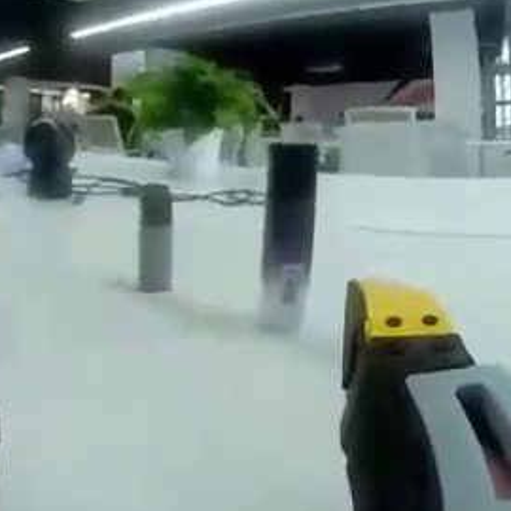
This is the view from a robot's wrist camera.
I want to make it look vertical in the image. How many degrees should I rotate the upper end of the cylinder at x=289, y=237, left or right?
Turn it left by 3 degrees.
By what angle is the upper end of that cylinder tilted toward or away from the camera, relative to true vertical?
Toward the camera by 2 degrees.
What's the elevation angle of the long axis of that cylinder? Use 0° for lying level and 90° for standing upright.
88 degrees.
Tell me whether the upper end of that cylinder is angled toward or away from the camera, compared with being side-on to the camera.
Toward the camera.
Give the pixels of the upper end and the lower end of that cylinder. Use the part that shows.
x=292, y=143 and x=281, y=330
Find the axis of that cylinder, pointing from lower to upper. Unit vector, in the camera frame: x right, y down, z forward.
(0.03, -0.94, -0.33)
